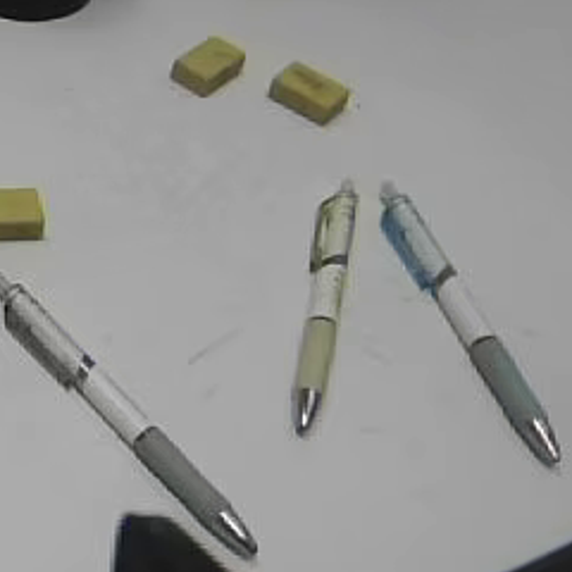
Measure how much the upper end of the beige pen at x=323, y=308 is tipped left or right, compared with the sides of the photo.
Right by 8°.
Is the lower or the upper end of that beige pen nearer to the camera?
The lower end.
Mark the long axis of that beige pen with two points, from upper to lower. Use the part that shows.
x=342, y=179 and x=304, y=435
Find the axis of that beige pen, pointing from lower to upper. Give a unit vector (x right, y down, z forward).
(0.11, -0.66, 0.75)
